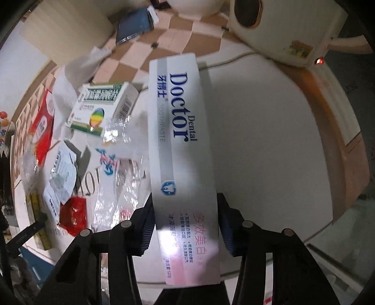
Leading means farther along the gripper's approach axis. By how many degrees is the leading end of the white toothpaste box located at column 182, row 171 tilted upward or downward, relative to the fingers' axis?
65 deg upward.
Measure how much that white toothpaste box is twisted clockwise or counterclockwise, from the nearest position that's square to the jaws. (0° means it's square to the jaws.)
6 deg counterclockwise.
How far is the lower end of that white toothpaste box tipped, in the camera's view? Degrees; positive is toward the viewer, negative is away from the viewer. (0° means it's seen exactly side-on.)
9
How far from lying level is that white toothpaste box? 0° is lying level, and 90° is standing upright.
2 deg.
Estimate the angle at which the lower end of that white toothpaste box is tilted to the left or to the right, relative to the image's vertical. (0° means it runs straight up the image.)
5 deg to the right.
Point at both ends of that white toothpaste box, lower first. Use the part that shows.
column 194, row 286 and column 173, row 54
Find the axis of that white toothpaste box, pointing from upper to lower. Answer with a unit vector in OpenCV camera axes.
[0.09, 0.98, -0.20]
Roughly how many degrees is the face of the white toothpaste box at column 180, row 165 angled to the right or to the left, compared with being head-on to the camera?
5 deg to the left.
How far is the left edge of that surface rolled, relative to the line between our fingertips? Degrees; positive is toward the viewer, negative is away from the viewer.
-2
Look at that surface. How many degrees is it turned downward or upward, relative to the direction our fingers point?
25 deg upward.
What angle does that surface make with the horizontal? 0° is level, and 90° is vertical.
8 deg.
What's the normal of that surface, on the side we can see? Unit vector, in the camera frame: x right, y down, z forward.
[-0.05, -0.19, -0.98]
